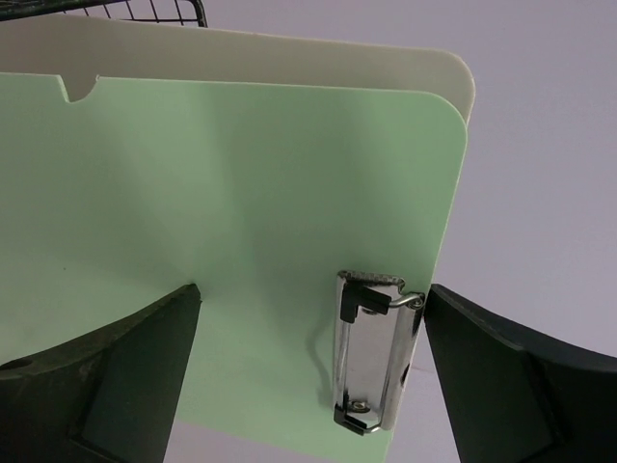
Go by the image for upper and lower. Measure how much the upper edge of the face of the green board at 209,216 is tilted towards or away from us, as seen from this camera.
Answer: 27° towards.
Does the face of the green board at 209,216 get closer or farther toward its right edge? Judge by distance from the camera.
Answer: Closer.
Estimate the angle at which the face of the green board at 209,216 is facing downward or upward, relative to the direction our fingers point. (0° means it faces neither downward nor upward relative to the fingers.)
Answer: 21° up.
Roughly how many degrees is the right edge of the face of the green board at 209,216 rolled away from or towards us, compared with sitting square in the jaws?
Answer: 11° towards.
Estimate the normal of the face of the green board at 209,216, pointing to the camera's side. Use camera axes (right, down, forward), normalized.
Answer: x=-0.20, y=0.45, z=-0.87
